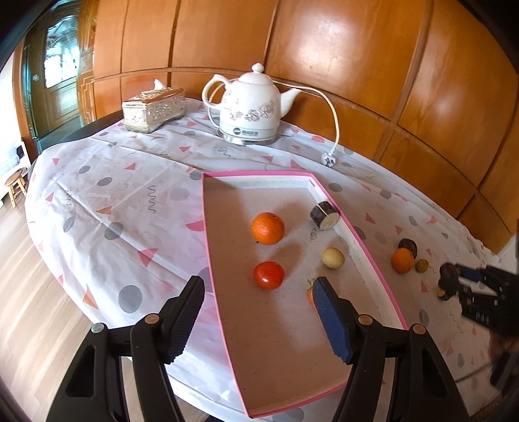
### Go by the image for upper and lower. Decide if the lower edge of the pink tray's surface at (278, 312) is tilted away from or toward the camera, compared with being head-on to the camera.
Toward

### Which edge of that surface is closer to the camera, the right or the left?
Left

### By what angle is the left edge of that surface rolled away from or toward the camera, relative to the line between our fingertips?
9 deg toward

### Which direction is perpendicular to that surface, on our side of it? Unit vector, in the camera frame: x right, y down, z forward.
(0.18, -0.72, -0.67)

